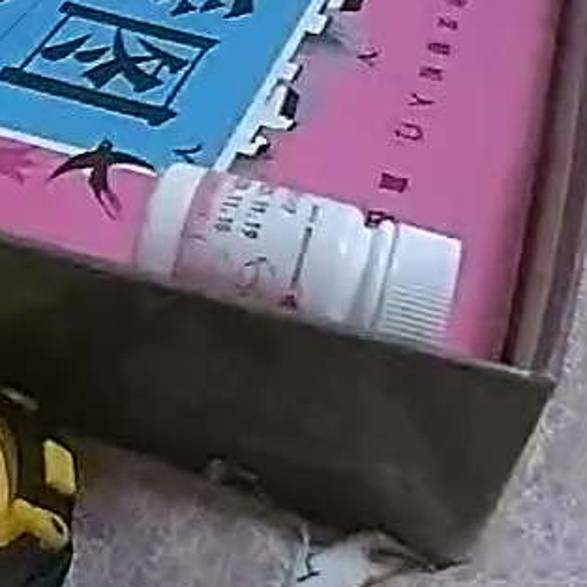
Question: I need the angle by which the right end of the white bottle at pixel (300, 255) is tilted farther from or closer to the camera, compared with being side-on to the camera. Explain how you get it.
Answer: Ends: right (455, 301); left (145, 211)
Axis, left to right (right, down, forward): [0.96, 0.28, -0.02]
Result: Closer by 1°

